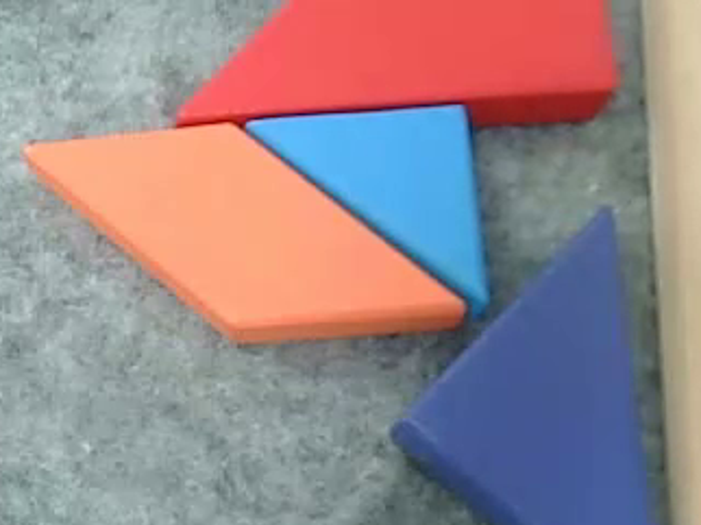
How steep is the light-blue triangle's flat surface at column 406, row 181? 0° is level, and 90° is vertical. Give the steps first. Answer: Normal (right, down, forward): [0.13, -0.44, -0.89]
Up: [0.15, -0.45, -0.88]
Result: 1 degree
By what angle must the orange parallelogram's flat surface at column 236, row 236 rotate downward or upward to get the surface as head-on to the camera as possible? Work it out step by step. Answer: Normal (right, down, forward): [0.08, -0.40, -0.92]
Result: turn it 25 degrees downward
